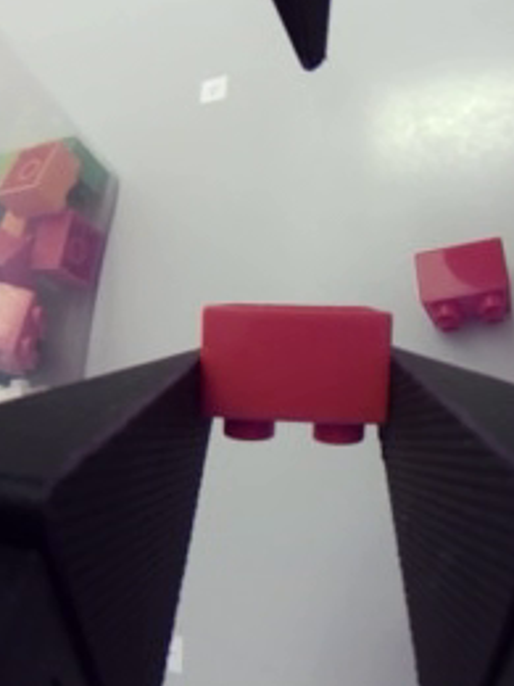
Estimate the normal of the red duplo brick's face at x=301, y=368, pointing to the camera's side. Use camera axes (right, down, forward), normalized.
(-0.09, 0.11, -0.99)
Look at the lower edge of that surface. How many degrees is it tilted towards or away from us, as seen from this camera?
away by 8 degrees
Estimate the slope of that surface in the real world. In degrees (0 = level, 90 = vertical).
27 degrees
